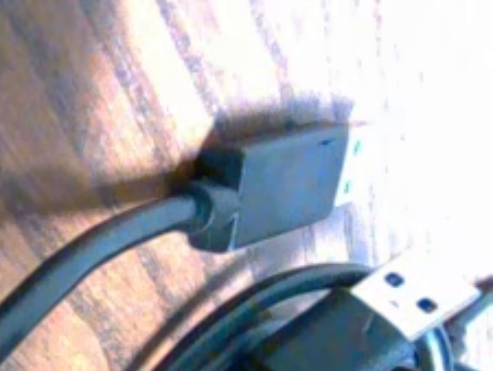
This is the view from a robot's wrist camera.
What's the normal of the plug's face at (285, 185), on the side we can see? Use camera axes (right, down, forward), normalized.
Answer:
(0.85, 0.28, -0.44)
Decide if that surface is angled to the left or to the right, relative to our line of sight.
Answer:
to the right
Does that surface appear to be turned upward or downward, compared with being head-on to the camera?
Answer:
downward
